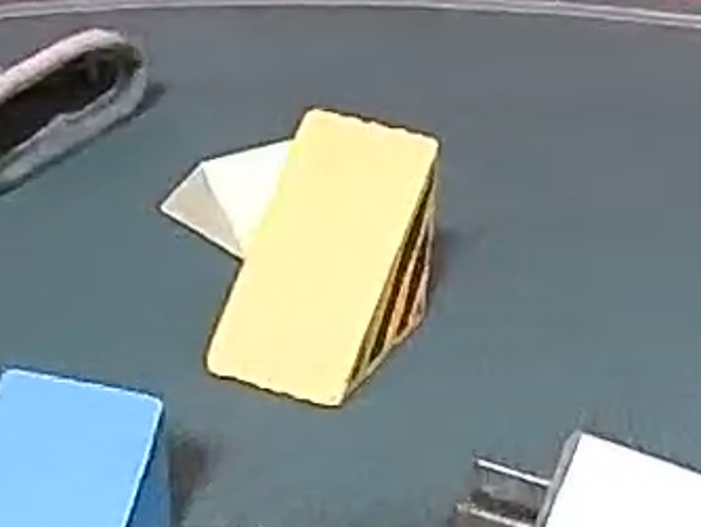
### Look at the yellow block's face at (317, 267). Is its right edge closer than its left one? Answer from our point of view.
Yes

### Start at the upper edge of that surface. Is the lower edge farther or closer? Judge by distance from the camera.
Closer

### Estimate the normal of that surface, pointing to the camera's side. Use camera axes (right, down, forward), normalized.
[-0.25, -0.33, -0.91]

